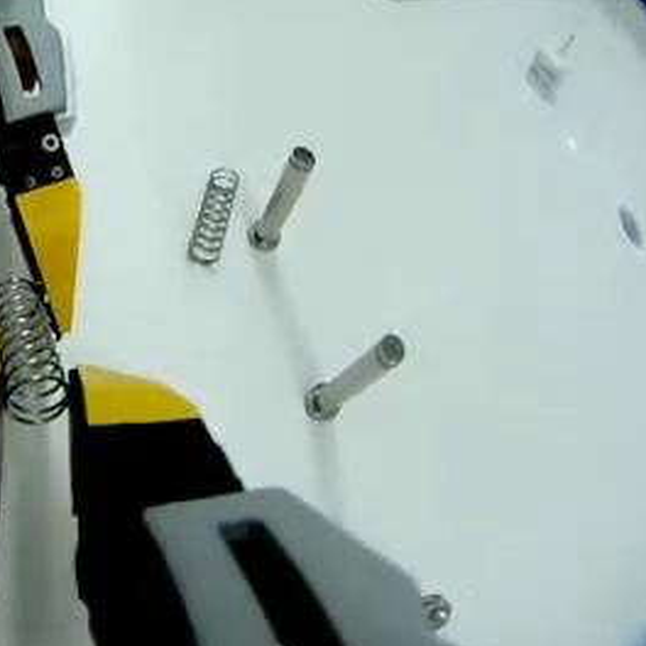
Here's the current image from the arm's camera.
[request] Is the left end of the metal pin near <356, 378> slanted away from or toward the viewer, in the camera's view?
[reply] away
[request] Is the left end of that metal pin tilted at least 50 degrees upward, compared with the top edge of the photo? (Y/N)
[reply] N
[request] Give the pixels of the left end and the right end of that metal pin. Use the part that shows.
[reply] <308, 412> and <402, 341>
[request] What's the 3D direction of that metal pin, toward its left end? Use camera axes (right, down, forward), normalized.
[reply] x=-0.43, y=0.43, z=0.79
